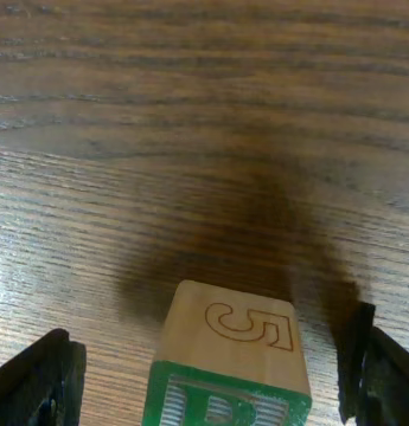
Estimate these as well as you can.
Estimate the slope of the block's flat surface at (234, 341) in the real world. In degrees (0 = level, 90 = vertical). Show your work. Normal (right, down, forward): [0.19, -0.92, -0.35]
Up: [-0.11, 0.34, -0.94]
Result: 90°
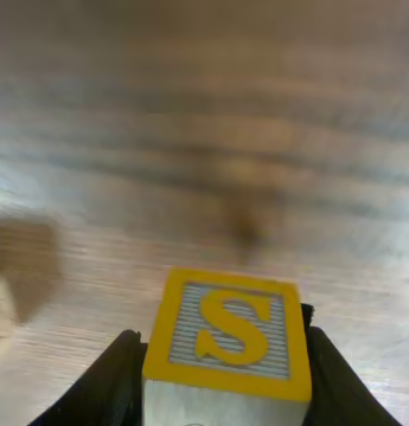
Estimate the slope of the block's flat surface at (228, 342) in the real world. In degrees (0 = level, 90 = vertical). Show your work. Normal (right, down, forward): [0.07, -0.81, -0.58]
Up: [-0.12, 0.52, -0.85]
Result: 86°
